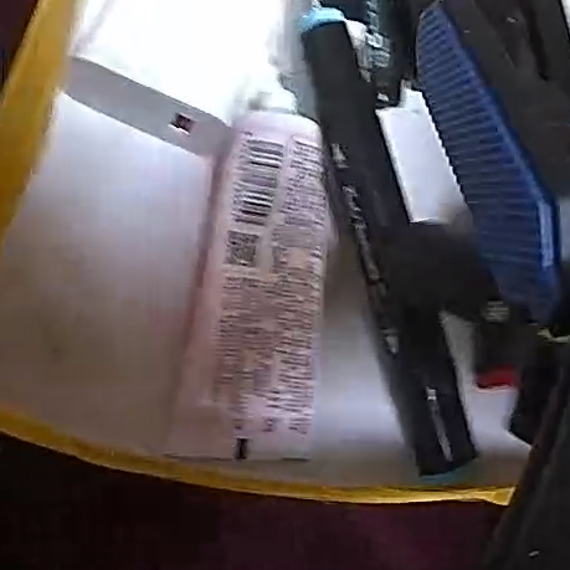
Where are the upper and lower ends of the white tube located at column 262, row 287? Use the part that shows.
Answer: column 281, row 108 and column 238, row 462
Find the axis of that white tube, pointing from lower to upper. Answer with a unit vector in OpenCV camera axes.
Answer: [0.09, -0.99, 0.10]
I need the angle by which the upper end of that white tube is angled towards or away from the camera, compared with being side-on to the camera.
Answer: 6 deg away from the camera
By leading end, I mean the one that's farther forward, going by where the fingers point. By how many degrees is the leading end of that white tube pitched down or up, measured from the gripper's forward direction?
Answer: 34 deg up
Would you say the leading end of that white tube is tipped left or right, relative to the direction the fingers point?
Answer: right
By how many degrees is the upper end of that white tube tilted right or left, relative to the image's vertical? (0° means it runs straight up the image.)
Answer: 7 deg right
